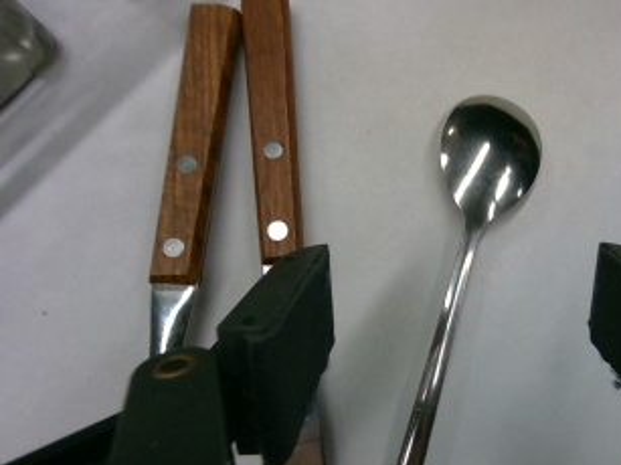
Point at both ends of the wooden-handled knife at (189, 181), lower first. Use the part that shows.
(162, 354) and (218, 3)
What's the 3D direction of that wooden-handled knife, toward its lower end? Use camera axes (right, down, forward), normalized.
(-0.09, 0.97, -0.22)
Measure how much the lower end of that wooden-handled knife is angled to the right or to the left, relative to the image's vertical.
9° to the left
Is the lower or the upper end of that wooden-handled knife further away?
The upper end
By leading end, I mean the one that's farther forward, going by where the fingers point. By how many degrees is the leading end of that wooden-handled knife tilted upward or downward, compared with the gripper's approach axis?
60° upward
